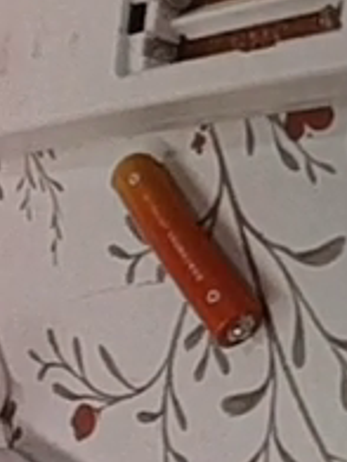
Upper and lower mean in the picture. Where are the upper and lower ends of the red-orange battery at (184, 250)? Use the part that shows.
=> (125, 157) and (247, 339)
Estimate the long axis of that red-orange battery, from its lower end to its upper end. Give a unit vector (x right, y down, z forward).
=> (-0.47, -0.68, 0.56)
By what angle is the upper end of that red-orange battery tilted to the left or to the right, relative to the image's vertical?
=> 34° left
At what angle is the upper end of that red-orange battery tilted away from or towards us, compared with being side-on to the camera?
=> 33° away
